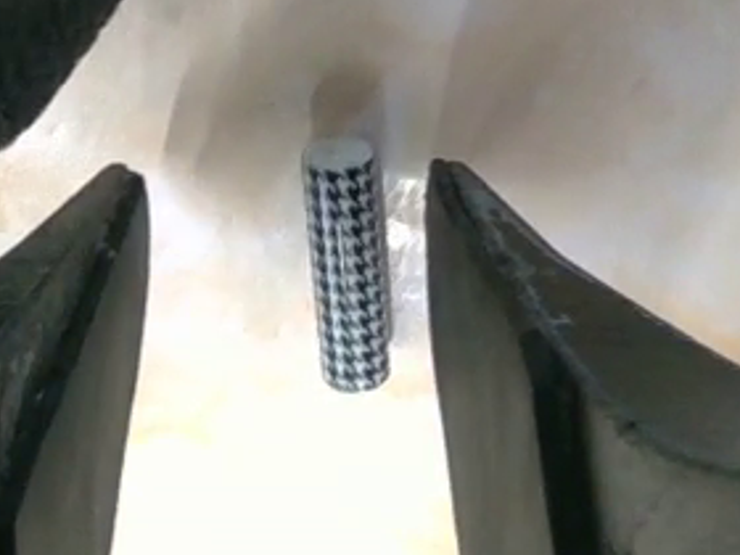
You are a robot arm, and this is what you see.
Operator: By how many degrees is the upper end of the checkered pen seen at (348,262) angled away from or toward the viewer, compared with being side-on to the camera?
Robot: 37° toward
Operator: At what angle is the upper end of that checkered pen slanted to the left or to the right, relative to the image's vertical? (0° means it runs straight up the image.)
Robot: 5° left
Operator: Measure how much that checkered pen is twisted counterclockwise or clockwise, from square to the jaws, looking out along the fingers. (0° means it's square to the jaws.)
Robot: 6° CCW
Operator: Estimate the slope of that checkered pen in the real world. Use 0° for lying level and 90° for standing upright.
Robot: 3°
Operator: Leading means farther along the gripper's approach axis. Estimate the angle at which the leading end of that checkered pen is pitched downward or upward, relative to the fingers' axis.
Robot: 65° up
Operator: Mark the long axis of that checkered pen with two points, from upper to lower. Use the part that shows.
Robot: (337,139) and (360,390)
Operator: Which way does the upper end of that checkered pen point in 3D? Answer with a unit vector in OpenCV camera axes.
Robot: [-0.06, -0.80, -0.60]
